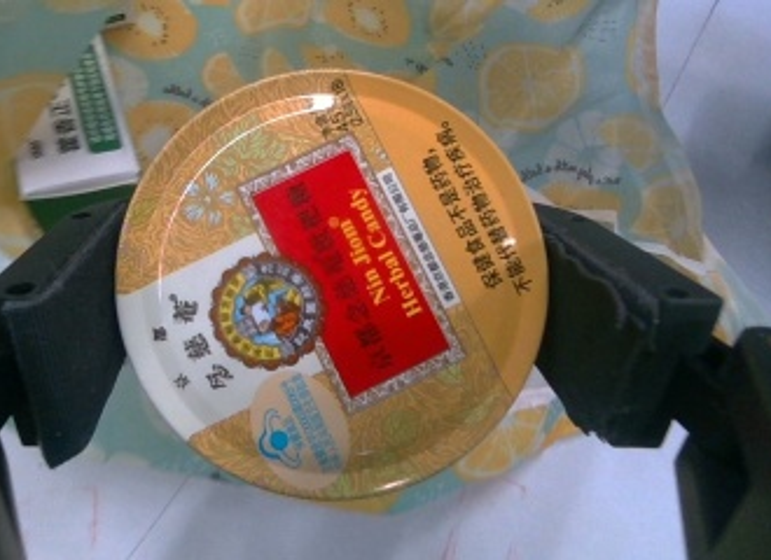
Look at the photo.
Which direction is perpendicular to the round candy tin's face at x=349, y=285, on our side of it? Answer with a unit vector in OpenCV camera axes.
x=0.24, y=-0.15, z=-0.96
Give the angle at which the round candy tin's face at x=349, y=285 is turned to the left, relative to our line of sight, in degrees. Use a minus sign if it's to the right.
-10
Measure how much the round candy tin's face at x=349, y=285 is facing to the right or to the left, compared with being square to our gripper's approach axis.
right by 3 degrees
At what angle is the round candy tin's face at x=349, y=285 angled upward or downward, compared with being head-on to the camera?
up by 8 degrees
